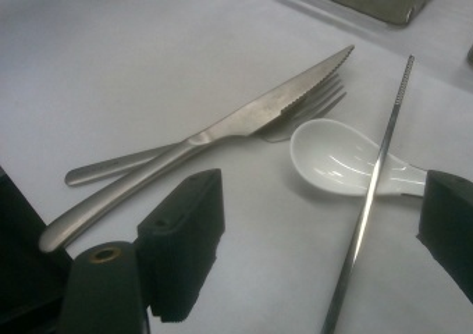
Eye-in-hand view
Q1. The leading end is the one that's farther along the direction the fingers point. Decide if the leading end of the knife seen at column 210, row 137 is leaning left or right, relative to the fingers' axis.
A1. Right

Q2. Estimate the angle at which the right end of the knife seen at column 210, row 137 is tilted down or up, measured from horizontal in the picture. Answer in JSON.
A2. {"direction": "up", "degrees": 30}

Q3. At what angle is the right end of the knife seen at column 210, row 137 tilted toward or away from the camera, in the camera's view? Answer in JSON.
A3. {"direction": "toward", "degrees": 5}

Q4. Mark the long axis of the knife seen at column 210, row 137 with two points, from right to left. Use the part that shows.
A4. column 356, row 54 and column 32, row 240

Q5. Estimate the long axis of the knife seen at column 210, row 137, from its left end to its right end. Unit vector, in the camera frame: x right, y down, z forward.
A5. [0.86, -0.51, -0.05]

